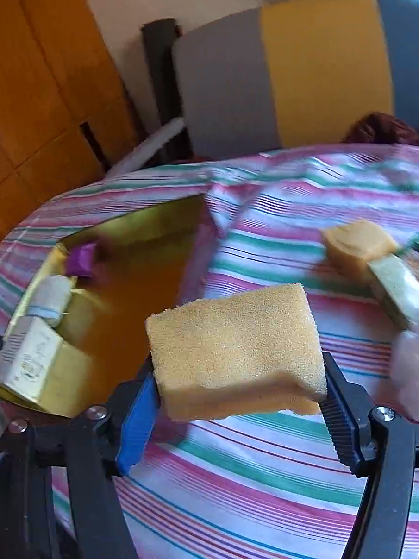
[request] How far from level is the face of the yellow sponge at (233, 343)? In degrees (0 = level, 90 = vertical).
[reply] 9°
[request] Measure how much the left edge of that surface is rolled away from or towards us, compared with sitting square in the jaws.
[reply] Away from us by 6°
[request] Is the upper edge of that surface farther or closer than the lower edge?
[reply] Farther
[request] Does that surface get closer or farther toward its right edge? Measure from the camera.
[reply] Closer
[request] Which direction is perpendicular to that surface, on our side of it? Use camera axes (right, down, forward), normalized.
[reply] x=-0.18, y=-0.66, z=-0.73
